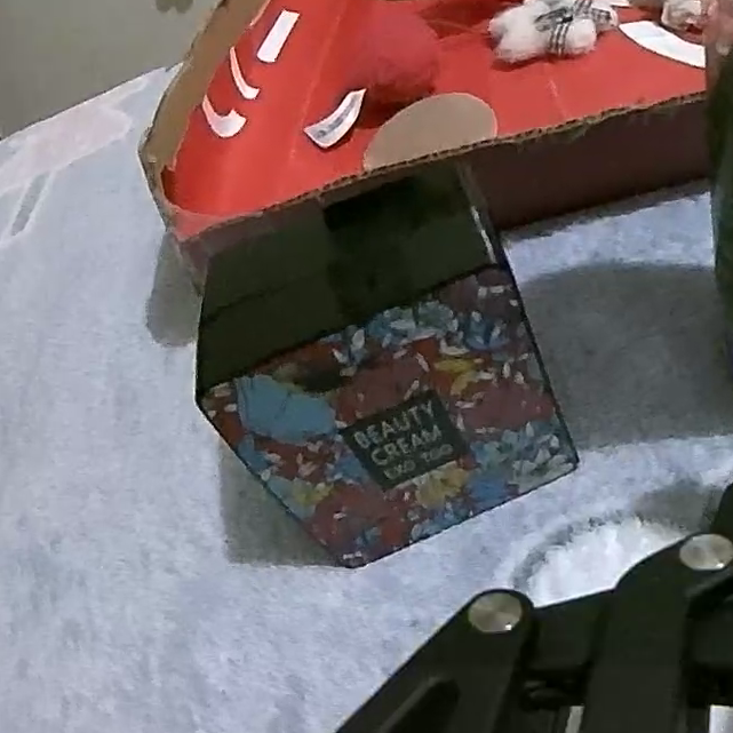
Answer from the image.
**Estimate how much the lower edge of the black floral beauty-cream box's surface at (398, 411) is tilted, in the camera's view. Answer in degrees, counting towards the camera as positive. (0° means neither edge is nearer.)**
-45

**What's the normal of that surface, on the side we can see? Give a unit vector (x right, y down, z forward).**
x=0.12, y=0.66, z=-0.74

